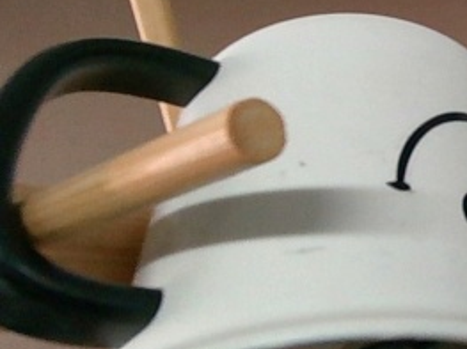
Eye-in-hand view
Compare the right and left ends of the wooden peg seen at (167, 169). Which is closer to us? the right end
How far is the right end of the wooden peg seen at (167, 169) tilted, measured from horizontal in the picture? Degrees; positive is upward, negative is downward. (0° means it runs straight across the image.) 24
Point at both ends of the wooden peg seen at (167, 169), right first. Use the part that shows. (282, 117) and (28, 231)
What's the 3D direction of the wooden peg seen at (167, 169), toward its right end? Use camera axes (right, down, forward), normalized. (0.55, -0.23, -0.80)
